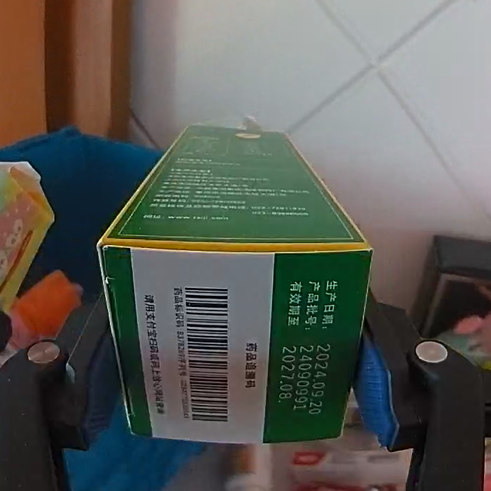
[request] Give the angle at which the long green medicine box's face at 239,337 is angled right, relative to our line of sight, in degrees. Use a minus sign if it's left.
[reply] 0
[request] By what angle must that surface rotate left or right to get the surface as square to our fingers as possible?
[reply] 0 degrees
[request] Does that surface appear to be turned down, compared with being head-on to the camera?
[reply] yes
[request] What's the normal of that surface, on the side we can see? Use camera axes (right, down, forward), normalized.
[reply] x=0.01, y=0.41, z=-0.91
